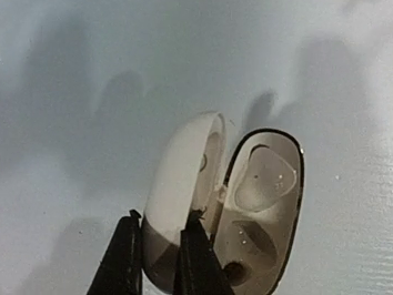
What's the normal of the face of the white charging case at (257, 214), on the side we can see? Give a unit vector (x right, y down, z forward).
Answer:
[0.09, -0.06, -0.99]
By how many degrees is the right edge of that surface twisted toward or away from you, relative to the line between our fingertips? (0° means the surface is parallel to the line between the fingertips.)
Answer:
Toward by 1°.
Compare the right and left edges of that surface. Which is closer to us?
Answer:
Left.
